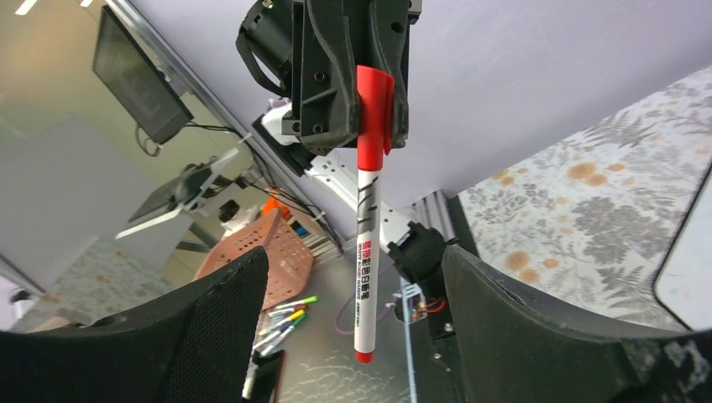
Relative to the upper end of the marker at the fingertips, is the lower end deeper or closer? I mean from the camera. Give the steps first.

Ends: lower [363, 363]; upper [375, 66]
Axis, upper to lower (right, down, forward): [-0.03, 0.96, 0.29]
Result: deeper

